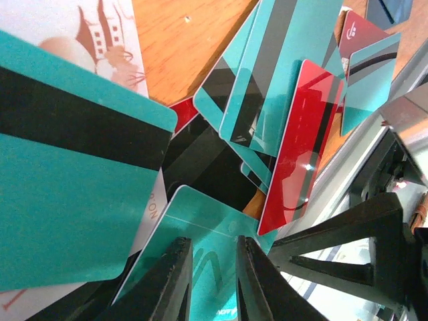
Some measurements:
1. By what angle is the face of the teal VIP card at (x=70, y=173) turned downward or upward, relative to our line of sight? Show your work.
Normal (right, down, forward): (0.67, 0.27, -0.69)
Result: 19° downward
